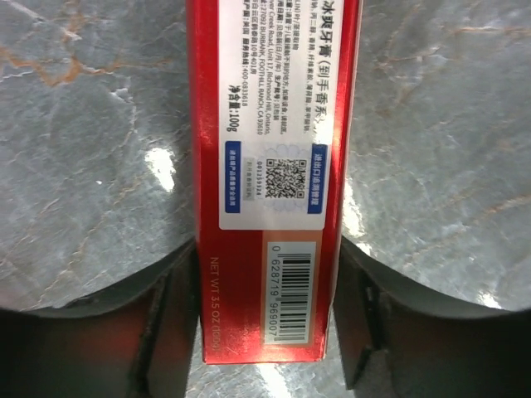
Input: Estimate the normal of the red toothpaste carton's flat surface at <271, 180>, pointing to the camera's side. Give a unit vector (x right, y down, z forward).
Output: [0.04, 0.27, -0.96]
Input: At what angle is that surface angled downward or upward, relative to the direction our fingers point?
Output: 34 deg up
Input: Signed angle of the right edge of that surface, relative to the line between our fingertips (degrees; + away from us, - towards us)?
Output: 3
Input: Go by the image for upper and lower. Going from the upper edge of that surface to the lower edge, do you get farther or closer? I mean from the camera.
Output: Farther
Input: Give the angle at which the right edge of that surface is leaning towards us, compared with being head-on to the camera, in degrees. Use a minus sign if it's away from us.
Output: -3
